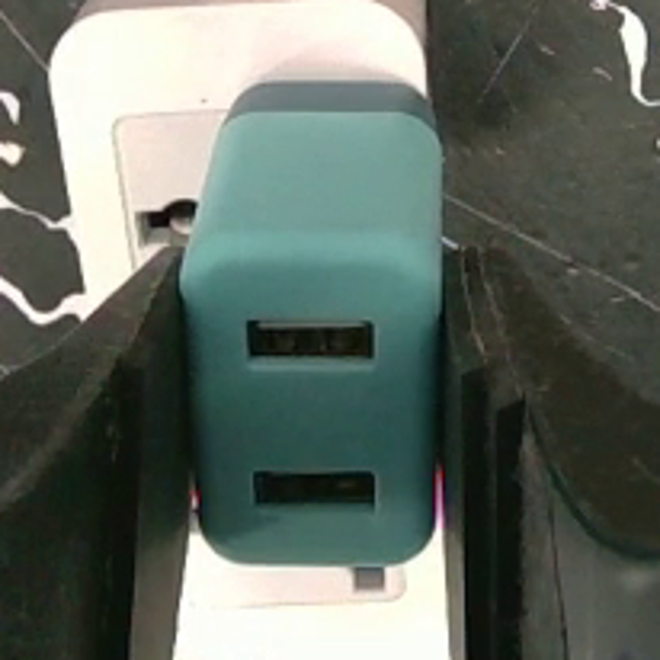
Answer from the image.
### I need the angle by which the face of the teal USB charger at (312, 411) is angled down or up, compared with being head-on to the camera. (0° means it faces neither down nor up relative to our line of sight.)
down by 31 degrees

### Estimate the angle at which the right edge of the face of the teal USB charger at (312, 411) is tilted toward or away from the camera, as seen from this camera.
toward the camera by 5 degrees

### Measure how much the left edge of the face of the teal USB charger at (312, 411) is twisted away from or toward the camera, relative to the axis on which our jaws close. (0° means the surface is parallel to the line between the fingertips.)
away from the camera by 3 degrees

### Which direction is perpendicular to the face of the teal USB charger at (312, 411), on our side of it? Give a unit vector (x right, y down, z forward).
x=-0.07, y=0.45, z=-0.89

